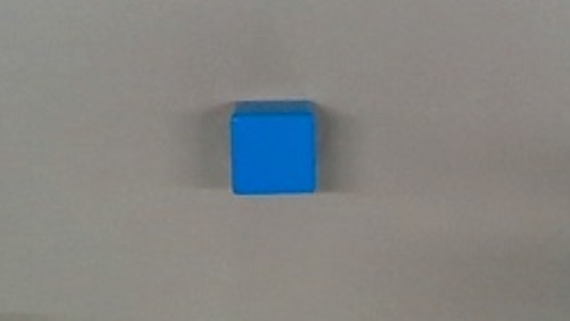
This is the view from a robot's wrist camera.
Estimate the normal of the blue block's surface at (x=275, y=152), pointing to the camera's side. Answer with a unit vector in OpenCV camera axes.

[-0.02, 0.22, -0.97]

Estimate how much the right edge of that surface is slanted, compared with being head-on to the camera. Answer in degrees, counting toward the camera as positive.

2

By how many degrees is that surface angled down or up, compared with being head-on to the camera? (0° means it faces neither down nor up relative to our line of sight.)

down by 12 deg

